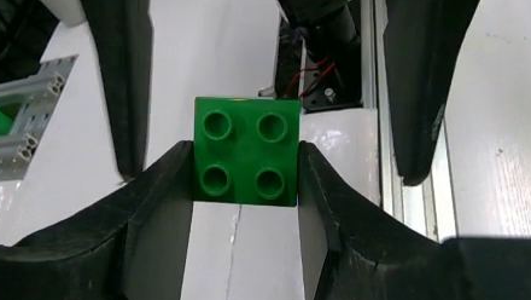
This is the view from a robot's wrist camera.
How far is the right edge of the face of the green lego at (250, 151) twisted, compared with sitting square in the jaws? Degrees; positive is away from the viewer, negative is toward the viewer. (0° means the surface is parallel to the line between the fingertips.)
-4
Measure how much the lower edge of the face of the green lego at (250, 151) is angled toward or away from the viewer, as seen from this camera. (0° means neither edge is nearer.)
Away by 5 deg
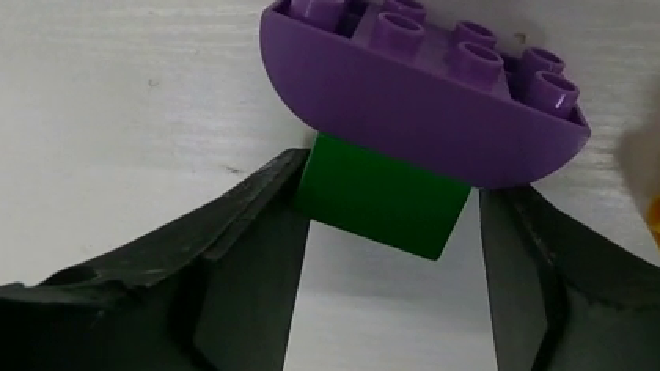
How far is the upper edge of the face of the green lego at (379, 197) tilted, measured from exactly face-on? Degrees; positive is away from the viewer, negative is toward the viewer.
-32
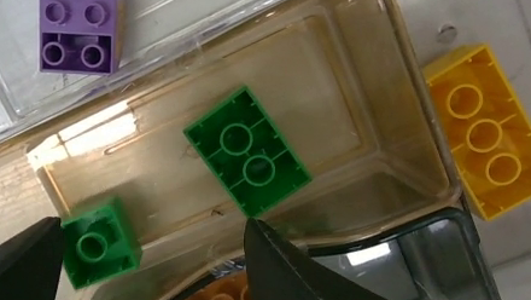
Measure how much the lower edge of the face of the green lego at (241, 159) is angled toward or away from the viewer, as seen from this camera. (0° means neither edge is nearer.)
Away by 7 deg
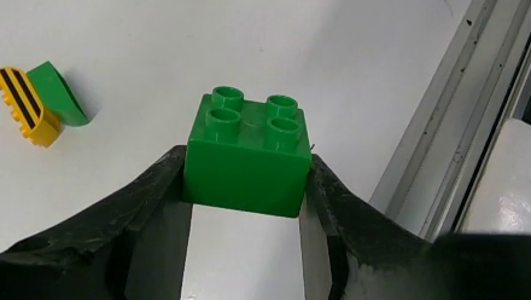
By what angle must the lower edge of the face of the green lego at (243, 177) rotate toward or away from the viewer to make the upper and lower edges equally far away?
Turn it toward the viewer by 32 deg
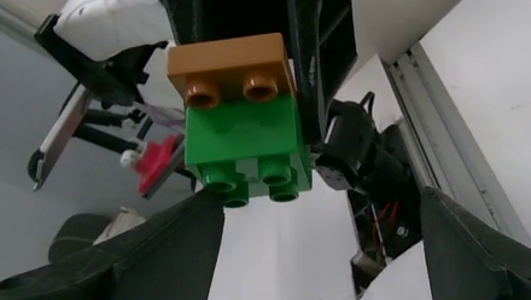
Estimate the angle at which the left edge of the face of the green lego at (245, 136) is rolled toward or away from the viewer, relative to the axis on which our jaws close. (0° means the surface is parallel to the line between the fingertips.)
Away by 6 deg
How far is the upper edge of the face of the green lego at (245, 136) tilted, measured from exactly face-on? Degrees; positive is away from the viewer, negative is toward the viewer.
26
